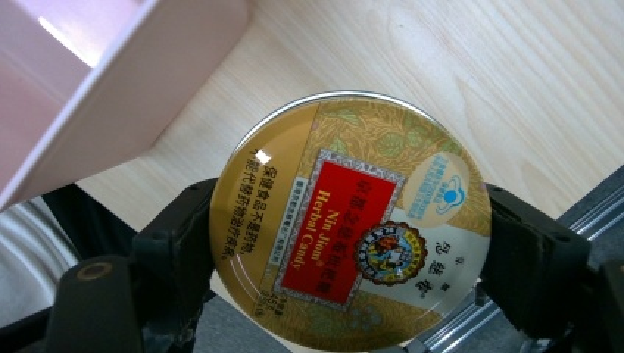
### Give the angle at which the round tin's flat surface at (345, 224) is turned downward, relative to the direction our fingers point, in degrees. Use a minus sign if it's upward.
-3

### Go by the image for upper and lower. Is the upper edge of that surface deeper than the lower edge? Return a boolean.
False

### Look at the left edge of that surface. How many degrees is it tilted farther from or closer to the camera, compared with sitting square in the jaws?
2 degrees farther from the camera

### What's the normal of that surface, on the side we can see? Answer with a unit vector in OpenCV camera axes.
(-0.02, 0.26, -0.96)

